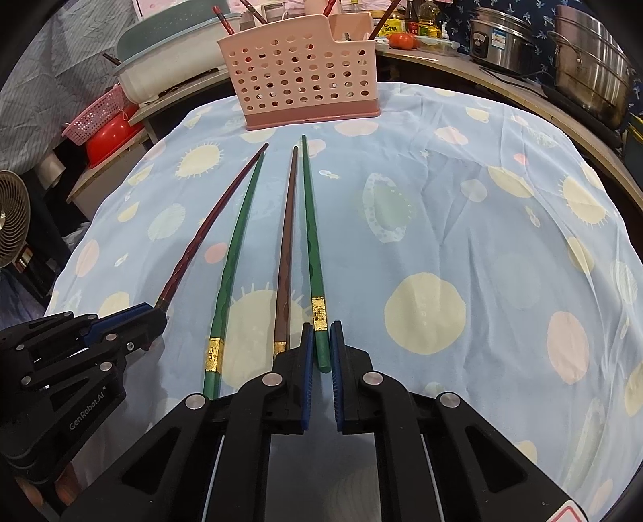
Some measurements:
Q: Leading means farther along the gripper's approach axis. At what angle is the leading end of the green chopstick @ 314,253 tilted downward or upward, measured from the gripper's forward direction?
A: Up by 40 deg
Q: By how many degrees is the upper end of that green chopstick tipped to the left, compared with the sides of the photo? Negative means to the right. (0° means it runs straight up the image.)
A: 5
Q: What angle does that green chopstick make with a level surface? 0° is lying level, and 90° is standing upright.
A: 1 deg
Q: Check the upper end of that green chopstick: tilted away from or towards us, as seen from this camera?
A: Away
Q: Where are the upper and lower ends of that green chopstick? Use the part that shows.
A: 303,135 and 325,372
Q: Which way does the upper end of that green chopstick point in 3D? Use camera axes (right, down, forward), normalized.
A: x=-0.09, y=-0.79, z=0.60
